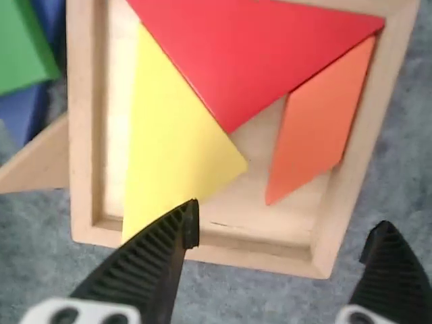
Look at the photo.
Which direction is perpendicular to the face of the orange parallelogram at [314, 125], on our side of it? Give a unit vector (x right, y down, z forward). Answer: [-0.07, 0.34, -0.94]
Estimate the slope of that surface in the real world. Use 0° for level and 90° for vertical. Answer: 1 deg
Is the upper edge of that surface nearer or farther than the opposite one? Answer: nearer
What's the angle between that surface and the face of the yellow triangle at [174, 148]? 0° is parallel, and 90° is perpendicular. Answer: 1 deg
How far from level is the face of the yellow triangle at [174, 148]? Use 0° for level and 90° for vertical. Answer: 2 deg
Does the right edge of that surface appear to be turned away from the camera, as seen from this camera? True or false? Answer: false
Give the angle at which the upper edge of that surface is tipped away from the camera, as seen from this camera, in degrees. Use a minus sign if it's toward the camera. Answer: -19
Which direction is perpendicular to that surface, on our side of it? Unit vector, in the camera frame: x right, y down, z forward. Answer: [-0.09, 0.35, -0.93]
